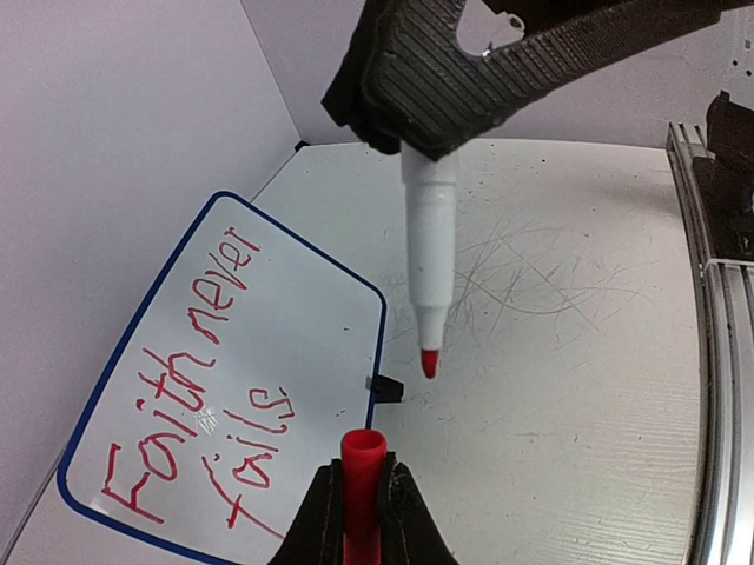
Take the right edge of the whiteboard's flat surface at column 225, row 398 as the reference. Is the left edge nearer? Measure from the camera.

yes

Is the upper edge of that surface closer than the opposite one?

no

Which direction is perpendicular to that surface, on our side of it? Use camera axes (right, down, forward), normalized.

x=0.66, y=-0.47, z=-0.58

